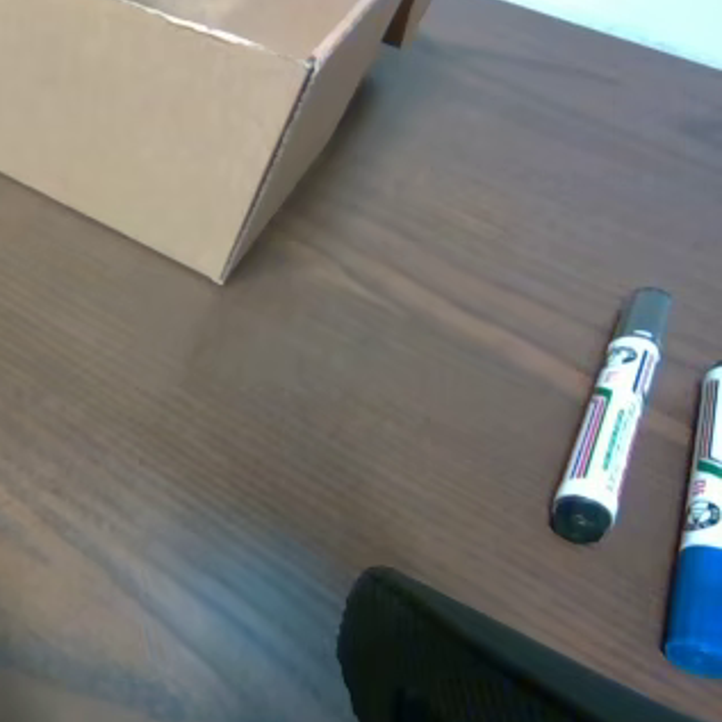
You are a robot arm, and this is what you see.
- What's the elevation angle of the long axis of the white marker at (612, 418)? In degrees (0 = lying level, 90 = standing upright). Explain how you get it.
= Ends: lower (574, 542); upper (652, 289)
Axis, upper to lower (right, down, forward): x=-0.33, y=0.58, z=-0.75
Up: x=0.41, y=-0.62, z=-0.67
Result: 0°
